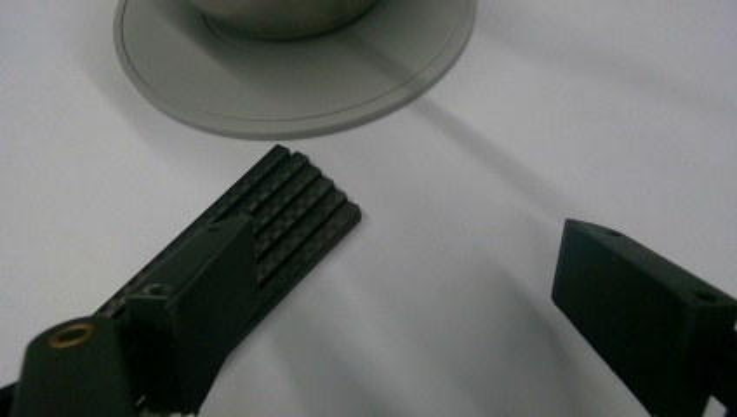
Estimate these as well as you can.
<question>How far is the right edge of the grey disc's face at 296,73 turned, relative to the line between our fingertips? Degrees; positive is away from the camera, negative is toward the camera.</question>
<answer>-2</answer>
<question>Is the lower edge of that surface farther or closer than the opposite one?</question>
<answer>Closer.</answer>
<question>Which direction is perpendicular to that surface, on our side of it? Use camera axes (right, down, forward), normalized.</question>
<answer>(-0.03, -0.43, -0.90)</answer>
